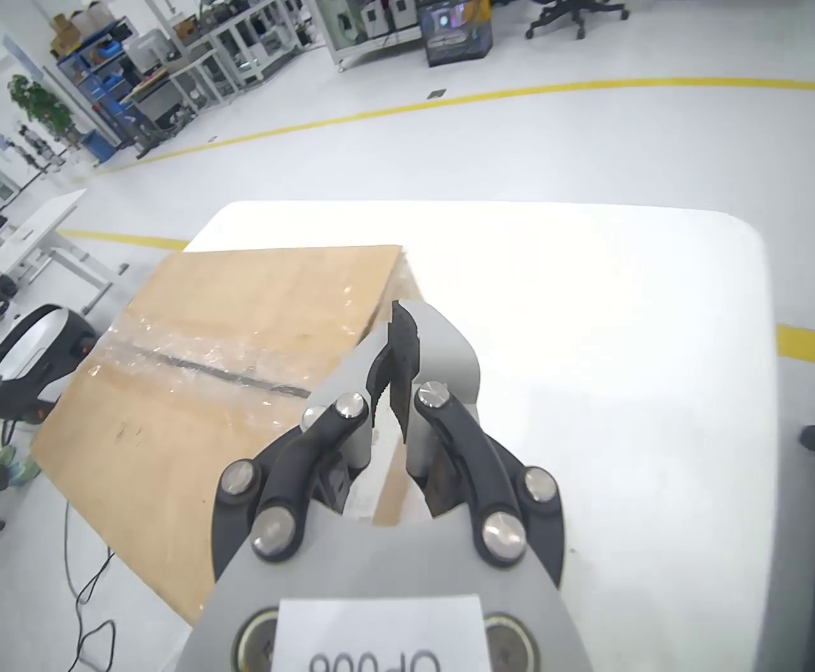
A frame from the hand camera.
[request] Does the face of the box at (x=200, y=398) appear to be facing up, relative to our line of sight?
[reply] yes
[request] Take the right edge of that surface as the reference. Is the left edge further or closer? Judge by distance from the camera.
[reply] further
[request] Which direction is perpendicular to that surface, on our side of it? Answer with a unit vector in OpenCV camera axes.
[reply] x=-0.31, y=-0.46, z=-0.83
